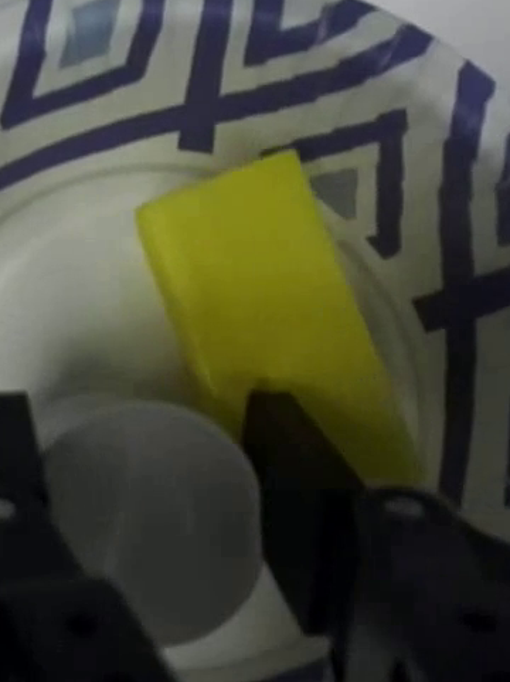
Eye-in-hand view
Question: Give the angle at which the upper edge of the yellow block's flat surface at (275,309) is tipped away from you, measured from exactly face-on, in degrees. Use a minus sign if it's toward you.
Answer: 6

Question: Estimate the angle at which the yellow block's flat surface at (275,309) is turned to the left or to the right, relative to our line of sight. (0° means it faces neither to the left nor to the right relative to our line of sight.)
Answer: 8 degrees right

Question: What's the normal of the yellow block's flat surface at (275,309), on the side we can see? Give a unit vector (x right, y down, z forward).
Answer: [0.12, -0.08, -0.99]

